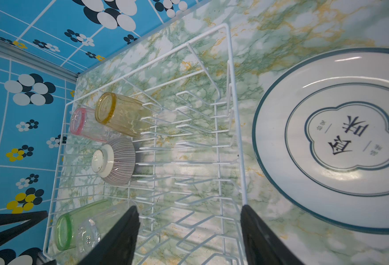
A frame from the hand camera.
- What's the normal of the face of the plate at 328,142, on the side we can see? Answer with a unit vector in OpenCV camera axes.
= (-0.49, -0.16, -0.86)
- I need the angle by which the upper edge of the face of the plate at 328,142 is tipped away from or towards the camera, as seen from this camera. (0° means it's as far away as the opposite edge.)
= Away by 6°
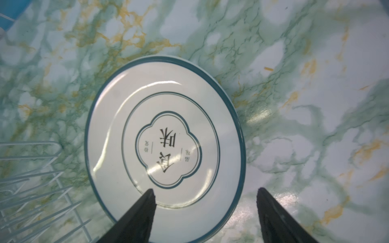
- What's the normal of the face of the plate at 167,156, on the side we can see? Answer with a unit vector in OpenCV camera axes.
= (-0.32, 0.05, -0.95)
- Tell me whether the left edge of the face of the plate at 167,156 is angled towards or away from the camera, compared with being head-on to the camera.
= Away
